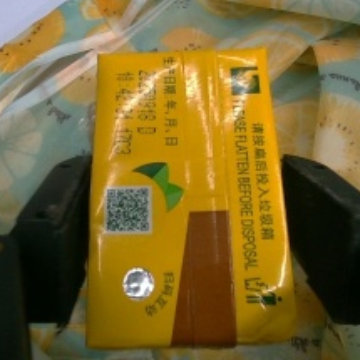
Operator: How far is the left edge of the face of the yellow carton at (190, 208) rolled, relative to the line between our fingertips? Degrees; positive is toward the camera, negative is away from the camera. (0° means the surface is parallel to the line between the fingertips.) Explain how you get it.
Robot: Normal (right, down, forward): (-0.01, -0.22, -0.97)
Line between the fingertips: (1.00, 0.00, 0.07)
Result: -4
